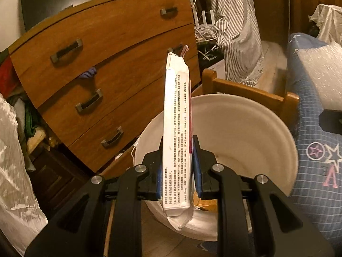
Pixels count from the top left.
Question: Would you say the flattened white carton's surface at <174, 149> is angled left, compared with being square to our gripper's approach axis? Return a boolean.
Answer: False

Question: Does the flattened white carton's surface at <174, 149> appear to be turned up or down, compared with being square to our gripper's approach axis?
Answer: Up

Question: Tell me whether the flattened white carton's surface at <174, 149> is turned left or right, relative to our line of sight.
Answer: Right

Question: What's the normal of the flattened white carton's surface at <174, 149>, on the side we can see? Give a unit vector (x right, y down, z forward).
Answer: [0.27, -0.20, -0.94]

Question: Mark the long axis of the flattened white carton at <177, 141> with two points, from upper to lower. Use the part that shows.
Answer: <177, 52> and <177, 229>

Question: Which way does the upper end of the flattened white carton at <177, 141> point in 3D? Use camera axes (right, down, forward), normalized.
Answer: [0.01, -0.98, 0.22]

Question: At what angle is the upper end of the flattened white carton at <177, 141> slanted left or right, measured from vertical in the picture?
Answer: 0°

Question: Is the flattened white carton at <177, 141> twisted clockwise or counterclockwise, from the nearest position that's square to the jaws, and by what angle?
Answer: 0°

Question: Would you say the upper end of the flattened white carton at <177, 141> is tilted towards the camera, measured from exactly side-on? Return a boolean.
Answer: False

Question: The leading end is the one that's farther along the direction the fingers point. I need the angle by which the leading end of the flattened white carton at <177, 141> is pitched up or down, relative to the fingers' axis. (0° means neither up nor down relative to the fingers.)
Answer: 53° up

